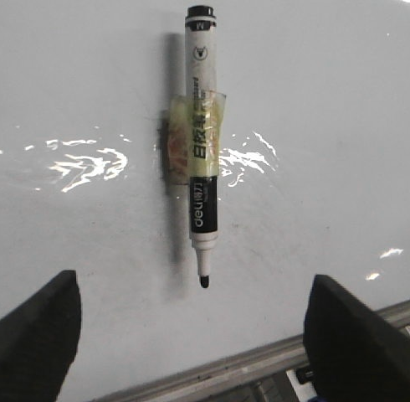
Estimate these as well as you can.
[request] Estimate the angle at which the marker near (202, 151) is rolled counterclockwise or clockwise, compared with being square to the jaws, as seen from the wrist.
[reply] 3° CCW
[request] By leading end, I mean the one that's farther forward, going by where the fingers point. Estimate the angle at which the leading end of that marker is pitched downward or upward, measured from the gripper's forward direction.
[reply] 74° up
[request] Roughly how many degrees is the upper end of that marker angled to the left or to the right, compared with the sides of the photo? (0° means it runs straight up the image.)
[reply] 1° left
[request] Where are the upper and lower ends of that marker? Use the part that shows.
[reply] (200, 5) and (203, 287)
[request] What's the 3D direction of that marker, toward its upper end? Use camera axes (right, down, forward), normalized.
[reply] x=-0.01, y=-0.99, z=-0.12
